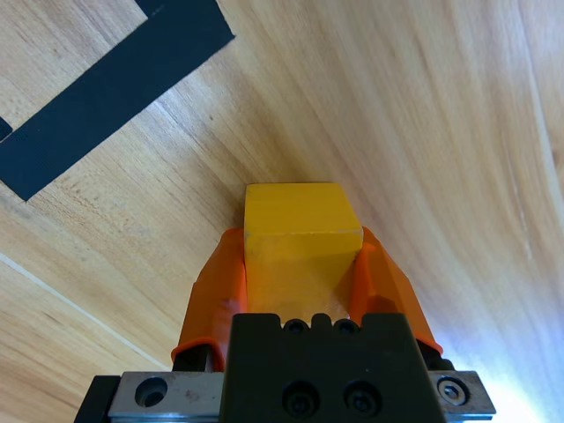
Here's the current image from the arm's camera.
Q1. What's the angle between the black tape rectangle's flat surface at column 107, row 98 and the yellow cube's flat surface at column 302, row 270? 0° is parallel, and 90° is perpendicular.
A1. 2°

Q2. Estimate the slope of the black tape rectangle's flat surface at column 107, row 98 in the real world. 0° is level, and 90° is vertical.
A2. 0°

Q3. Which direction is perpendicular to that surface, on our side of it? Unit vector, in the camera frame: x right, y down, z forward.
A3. x=0.12, y=0.48, z=-0.87

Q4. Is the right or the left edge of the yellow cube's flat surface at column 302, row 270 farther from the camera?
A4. right

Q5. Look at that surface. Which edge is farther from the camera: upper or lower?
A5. lower

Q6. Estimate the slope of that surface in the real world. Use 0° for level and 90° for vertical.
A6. 2°

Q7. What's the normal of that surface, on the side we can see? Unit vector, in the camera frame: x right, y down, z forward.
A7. x=0.08, y=0.49, z=-0.87

